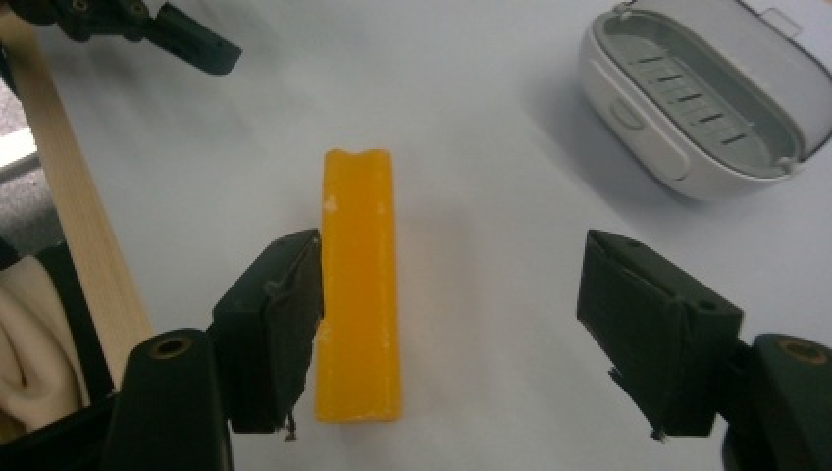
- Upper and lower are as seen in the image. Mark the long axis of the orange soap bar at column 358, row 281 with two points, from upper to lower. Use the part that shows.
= column 355, row 149 and column 362, row 421
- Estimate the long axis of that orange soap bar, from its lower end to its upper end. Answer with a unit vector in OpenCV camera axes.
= [-0.08, -0.91, 0.41]
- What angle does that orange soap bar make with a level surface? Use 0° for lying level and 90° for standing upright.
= 0 deg
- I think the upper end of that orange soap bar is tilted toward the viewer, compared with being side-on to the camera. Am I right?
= no
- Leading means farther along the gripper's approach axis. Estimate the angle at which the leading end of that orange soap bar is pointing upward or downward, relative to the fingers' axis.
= up by 48 deg
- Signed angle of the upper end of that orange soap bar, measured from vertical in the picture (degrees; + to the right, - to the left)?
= -1
